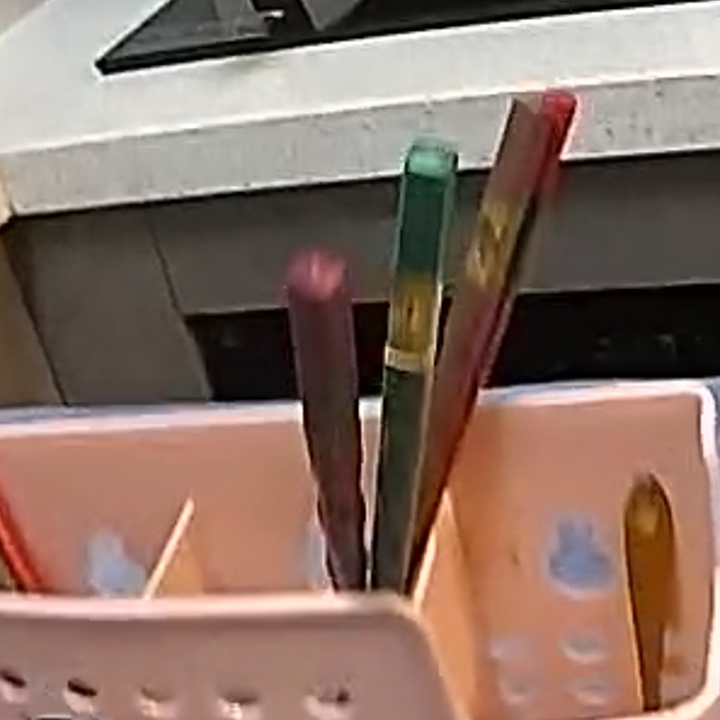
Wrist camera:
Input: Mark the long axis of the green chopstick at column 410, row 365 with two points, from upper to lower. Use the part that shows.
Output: column 433, row 138 and column 386, row 592
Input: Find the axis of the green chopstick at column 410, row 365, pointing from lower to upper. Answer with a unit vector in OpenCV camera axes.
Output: [0.05, -0.69, -0.73]
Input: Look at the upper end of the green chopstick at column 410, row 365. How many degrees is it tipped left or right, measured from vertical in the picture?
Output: right by 6 deg
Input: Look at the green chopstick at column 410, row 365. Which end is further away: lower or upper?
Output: lower
